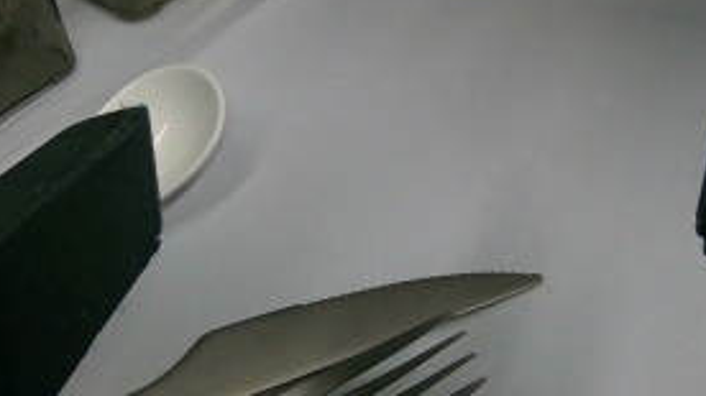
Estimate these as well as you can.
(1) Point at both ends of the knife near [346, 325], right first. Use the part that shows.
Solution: [539, 272] and [133, 382]
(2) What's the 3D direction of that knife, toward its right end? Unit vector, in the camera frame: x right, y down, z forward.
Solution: [0.96, -0.19, 0.20]
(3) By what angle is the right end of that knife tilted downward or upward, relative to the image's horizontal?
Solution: 15 deg up
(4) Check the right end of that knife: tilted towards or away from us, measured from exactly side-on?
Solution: away
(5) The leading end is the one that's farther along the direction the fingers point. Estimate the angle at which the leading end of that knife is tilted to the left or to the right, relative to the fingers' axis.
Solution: 72 deg right
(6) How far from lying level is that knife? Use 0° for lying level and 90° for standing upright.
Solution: 1 deg
